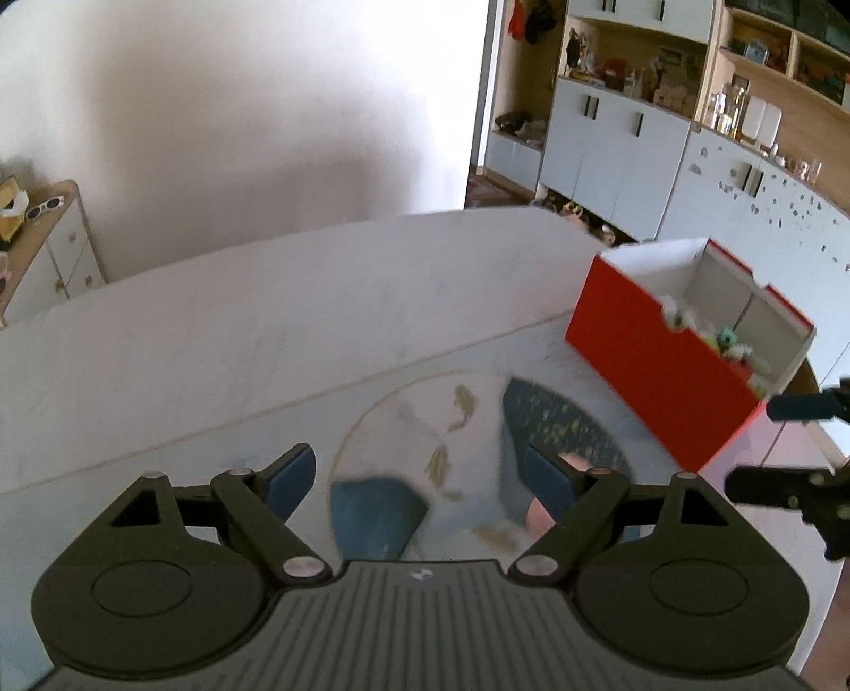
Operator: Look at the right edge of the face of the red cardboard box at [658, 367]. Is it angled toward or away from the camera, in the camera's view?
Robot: toward the camera
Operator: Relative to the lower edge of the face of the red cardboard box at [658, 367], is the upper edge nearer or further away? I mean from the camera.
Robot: nearer
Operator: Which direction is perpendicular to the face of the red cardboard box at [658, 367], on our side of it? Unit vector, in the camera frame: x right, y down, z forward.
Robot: (-0.89, 0.24, -0.39)
